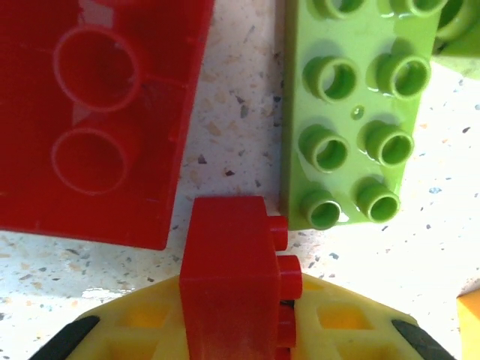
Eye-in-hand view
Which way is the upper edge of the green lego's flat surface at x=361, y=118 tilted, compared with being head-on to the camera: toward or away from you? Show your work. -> Normal (right, down, forward): x=0.11, y=0.42, z=-0.90
Result: toward
